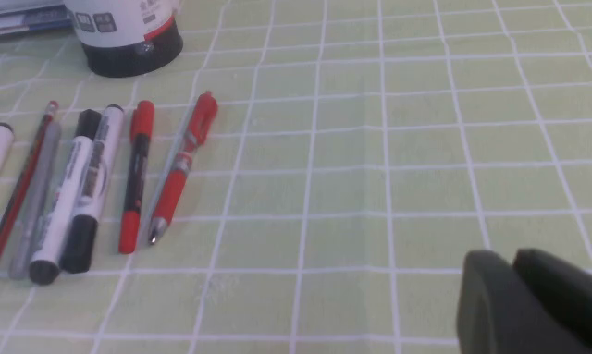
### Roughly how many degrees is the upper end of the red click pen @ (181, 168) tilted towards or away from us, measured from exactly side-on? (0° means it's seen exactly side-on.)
Away by 45 deg.

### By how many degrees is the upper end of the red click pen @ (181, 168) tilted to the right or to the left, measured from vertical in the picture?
Right by 22 deg.

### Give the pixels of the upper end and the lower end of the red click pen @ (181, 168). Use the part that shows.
(212, 93) and (149, 244)

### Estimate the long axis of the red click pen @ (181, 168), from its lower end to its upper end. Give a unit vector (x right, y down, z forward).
x=0.13, y=-0.68, z=0.72

